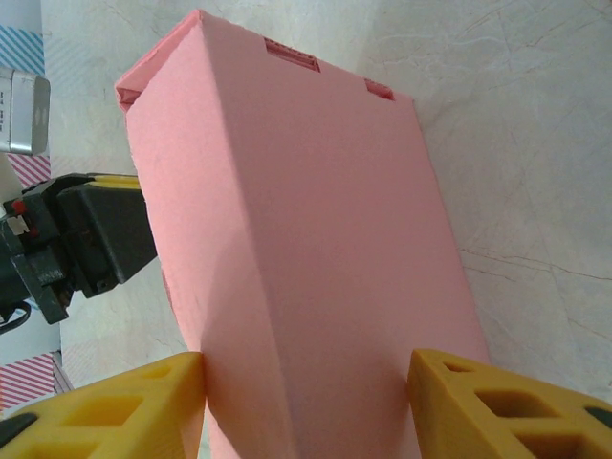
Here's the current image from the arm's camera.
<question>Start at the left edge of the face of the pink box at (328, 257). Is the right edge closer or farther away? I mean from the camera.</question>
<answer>farther away</answer>
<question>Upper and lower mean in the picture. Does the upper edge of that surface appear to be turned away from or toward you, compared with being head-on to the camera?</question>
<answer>away</answer>
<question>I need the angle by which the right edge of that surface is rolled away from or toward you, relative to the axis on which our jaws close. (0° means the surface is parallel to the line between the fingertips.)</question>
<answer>44° away</answer>
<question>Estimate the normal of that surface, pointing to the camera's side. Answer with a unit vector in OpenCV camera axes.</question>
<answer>[0.70, -0.25, -0.67]</answer>
